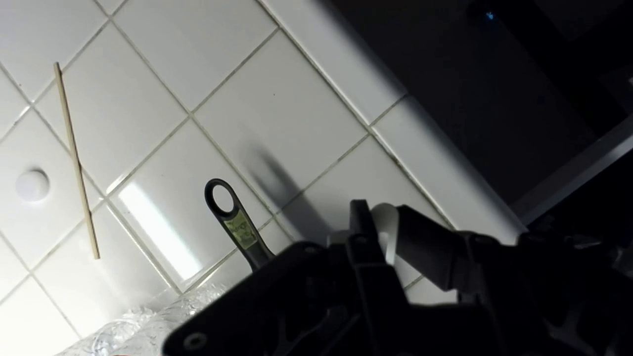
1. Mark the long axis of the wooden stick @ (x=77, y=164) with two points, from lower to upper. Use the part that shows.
(x=97, y=259) and (x=55, y=62)
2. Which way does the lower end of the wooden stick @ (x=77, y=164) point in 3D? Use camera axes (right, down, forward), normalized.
[0.20, 0.98, 0.01]
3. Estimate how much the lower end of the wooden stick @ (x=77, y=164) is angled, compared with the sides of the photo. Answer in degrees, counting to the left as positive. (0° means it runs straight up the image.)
-12
